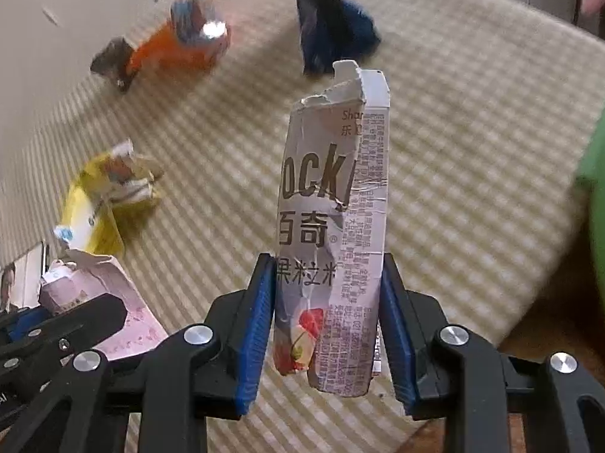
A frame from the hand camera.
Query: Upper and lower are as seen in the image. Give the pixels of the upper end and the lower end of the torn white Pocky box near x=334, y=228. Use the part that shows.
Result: x=347, y=59 and x=318, y=395
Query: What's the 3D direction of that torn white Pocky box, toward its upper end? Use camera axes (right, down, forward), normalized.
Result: [0.09, -1.00, 0.02]
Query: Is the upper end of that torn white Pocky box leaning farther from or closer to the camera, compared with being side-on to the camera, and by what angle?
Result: Farther by 2°.
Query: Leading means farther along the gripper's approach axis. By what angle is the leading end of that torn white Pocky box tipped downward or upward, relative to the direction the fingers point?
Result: Up by 66°.
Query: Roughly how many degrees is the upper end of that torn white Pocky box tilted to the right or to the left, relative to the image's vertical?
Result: Right by 5°.
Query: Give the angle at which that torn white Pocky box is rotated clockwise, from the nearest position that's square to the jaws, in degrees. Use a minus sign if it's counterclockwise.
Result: 5
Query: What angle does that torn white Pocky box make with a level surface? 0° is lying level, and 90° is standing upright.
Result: 16°.
